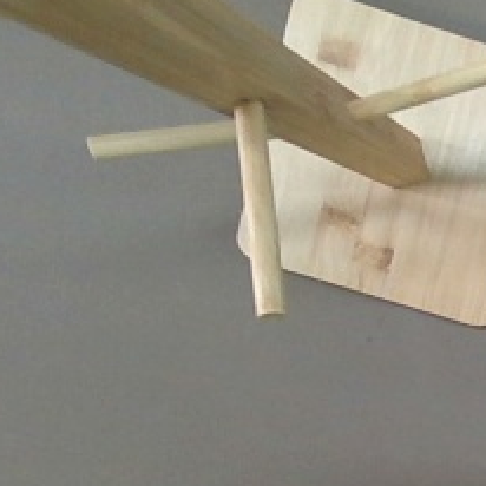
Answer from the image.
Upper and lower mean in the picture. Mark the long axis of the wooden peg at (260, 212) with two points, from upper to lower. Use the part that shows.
(247, 102) and (272, 316)
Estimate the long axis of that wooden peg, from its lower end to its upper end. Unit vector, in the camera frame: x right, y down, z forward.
[-0.05, -0.89, 0.45]
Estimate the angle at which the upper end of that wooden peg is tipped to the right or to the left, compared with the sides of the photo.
7 degrees left
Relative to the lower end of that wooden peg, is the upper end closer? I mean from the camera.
no
